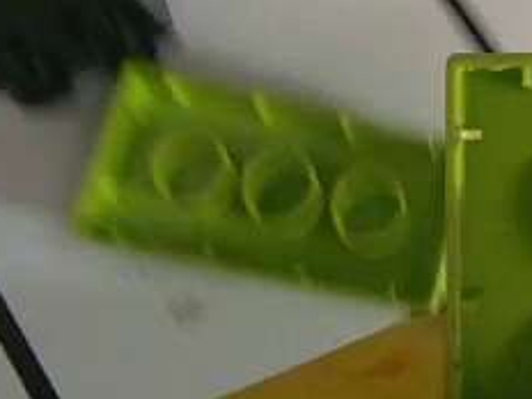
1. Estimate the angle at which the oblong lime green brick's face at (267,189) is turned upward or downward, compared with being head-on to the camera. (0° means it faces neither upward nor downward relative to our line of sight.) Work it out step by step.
Normal (right, down, forward): x=-0.20, y=-0.15, z=-0.97
Result: 9 degrees up
